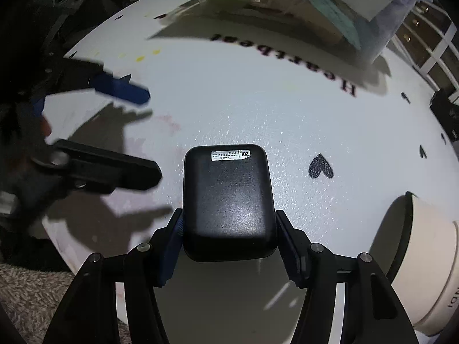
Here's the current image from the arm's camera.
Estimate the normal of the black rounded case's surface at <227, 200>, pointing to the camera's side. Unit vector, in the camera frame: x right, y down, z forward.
(0.01, -0.40, -0.92)
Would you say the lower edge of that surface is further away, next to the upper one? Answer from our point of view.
no
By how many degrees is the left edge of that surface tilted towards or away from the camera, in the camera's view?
0°
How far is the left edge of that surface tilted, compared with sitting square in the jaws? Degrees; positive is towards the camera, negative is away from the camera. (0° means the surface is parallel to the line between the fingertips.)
1
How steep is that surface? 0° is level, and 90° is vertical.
6°
